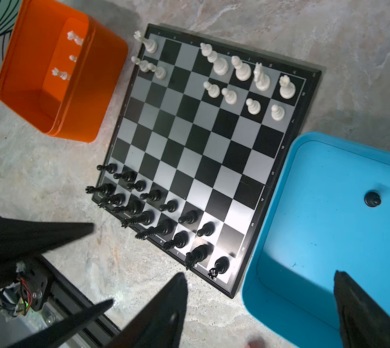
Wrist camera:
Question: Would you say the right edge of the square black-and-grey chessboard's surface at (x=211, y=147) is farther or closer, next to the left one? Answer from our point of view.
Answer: closer

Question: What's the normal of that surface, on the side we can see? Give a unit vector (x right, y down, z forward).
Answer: [-0.58, -0.03, -0.82]

